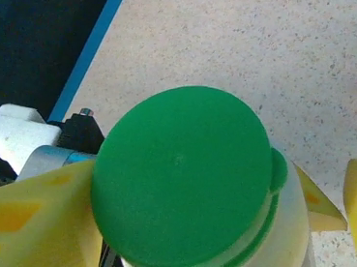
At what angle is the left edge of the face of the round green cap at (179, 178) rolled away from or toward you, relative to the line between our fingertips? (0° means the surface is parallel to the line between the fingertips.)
Away by 10 degrees.
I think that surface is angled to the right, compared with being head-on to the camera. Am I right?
No.
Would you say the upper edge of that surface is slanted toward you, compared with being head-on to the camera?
No.
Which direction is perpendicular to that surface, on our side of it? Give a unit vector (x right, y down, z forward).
(-0.28, -0.43, -0.86)
